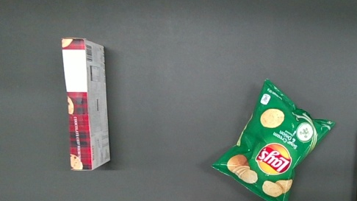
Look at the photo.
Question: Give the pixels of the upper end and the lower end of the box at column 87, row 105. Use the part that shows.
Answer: column 82, row 38 and column 91, row 169

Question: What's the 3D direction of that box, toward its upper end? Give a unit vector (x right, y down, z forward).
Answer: (0.00, -1.00, -0.05)

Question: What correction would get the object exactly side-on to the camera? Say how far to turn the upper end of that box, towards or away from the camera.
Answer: Turn it away from the camera by 4°

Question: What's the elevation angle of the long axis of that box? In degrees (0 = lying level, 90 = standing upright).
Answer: 1°

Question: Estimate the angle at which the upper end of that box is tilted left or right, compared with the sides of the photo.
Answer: Left by 4°

